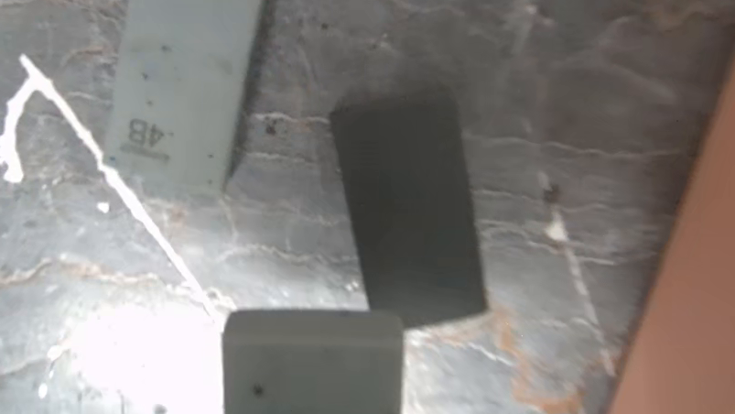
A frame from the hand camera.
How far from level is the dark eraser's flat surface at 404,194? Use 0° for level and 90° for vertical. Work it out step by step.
Normal (right, down, forward): (0.02, 0.19, -0.98)
Up: (0.08, 0.28, -0.95)
Result: 7 deg
